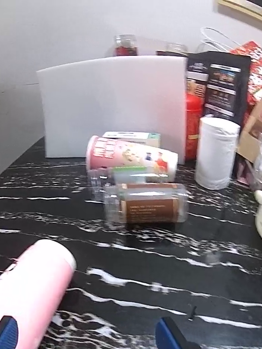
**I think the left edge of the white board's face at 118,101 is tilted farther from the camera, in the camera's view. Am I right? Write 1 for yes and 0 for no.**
1

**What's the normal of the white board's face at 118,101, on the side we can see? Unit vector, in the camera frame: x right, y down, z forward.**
[-0.28, 0.39, -0.88]

